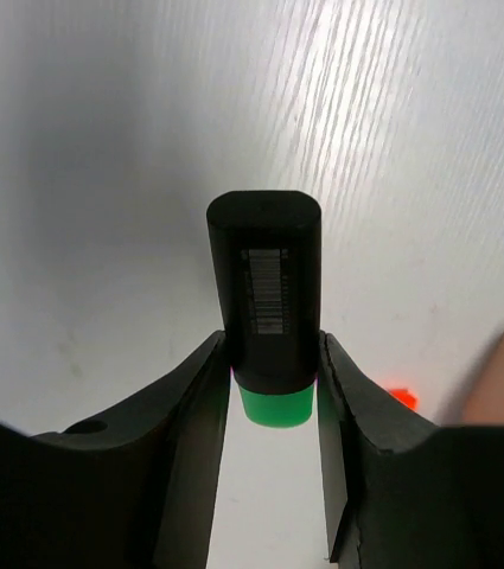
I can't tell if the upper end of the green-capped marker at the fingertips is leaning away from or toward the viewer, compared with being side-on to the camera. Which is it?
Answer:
Toward
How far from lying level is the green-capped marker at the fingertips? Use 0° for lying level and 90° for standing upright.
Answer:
21°
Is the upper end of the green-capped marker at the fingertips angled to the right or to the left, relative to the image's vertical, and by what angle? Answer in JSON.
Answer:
{"direction": "left", "degrees": 3}
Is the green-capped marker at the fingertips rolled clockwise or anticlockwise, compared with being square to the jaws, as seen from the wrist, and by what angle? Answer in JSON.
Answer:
{"direction": "none", "degrees": 0}
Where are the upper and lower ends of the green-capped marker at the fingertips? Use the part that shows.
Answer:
x=265, y=191 and x=277, y=427
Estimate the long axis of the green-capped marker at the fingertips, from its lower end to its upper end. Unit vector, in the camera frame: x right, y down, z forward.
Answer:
x=-0.06, y=-0.68, z=-0.73
